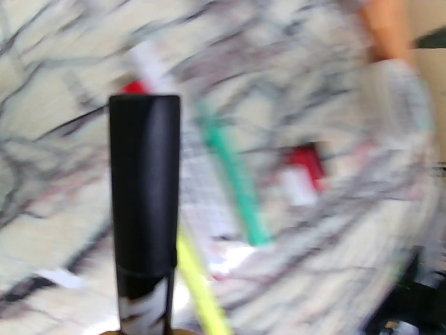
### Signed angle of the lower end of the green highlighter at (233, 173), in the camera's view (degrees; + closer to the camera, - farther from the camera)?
-13

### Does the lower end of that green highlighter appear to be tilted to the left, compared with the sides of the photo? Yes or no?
no

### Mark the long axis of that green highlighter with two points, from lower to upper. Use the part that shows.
(263, 247) and (199, 102)

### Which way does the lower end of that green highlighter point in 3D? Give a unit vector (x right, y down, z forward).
[0.41, 0.90, 0.18]

